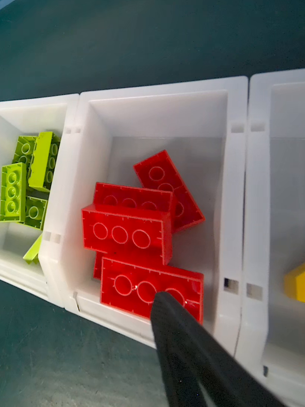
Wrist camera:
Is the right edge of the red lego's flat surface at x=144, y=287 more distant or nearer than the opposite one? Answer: nearer
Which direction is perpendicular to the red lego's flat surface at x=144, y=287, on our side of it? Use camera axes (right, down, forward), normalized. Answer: (-0.15, -0.12, -0.98)
